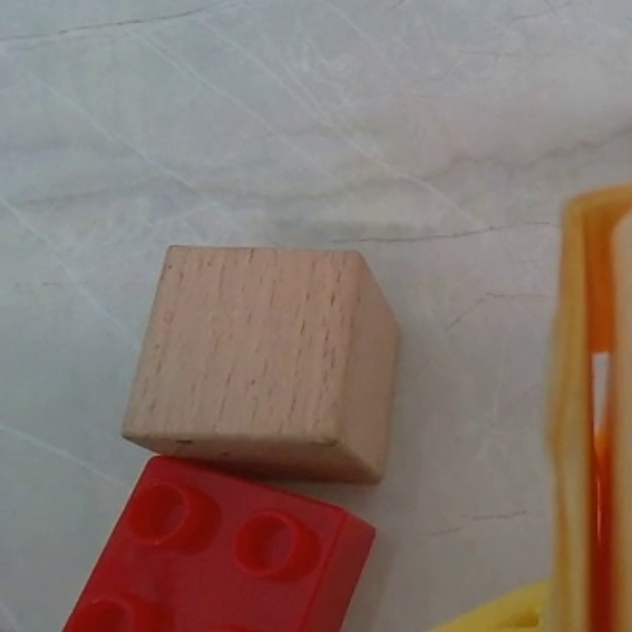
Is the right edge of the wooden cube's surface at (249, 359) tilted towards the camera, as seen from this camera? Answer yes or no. Yes
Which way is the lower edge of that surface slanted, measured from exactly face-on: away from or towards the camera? Towards the camera
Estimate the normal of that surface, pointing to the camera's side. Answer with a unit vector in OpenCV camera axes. [-0.27, -0.39, -0.88]
